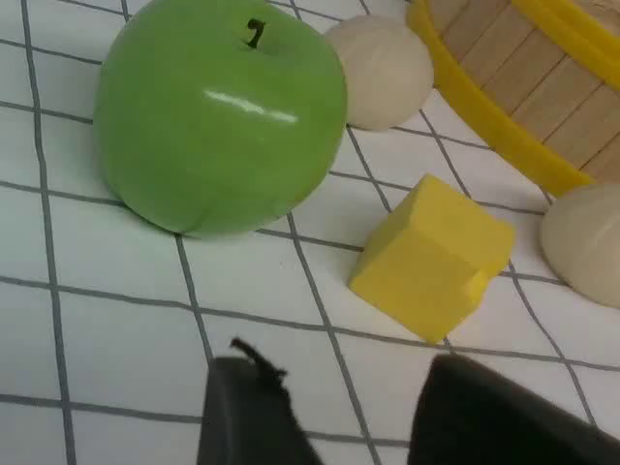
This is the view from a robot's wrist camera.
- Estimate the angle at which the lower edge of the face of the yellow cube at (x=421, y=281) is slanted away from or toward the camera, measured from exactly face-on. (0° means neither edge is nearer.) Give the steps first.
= Normal (right, down, forward): [-0.25, 0.50, -0.83]
Result: Away by 33°
